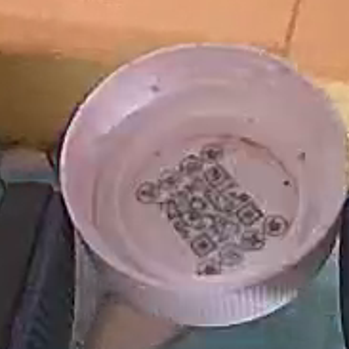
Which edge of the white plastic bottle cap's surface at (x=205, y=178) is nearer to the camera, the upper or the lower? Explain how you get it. Normal (right, down, forward): x=-0.12, y=-0.31, z=-0.94
Result: the lower edge
